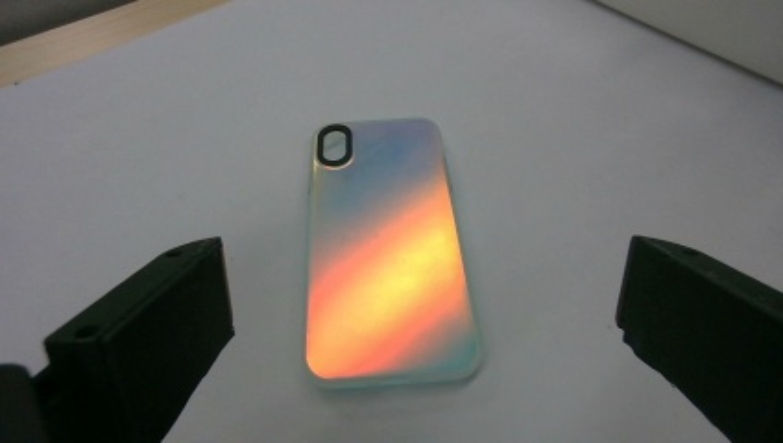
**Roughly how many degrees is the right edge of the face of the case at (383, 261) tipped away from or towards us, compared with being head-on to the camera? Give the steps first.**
Normal (right, down, forward): [0.03, -0.56, -0.83]
Result: away by 1 degree

